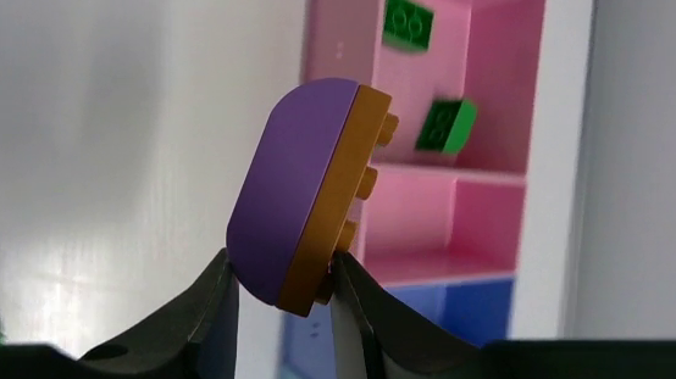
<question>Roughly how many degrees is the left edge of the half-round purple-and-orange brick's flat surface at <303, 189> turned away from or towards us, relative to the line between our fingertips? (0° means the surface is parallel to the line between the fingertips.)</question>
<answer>Towards by 1°</answer>
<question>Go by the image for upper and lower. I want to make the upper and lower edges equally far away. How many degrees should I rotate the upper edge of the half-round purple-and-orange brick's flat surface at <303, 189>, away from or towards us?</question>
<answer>Turn it away from us by 2°</answer>
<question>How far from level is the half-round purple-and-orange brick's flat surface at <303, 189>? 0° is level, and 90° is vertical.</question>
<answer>31°</answer>
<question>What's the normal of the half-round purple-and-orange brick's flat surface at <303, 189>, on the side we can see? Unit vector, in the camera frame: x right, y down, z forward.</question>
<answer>x=0.12, y=0.03, z=-0.99</answer>
